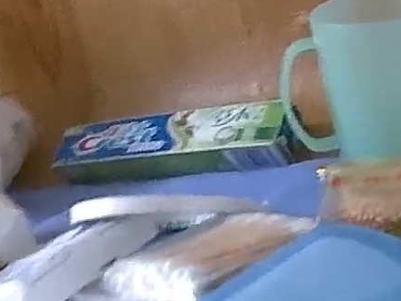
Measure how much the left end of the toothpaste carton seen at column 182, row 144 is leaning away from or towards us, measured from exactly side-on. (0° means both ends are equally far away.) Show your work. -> Ends: left column 52, row 161; right column 314, row 130
Axis, right to left (right, down, forward): [-0.86, 0.09, 0.50]
Result: away from us by 33 degrees
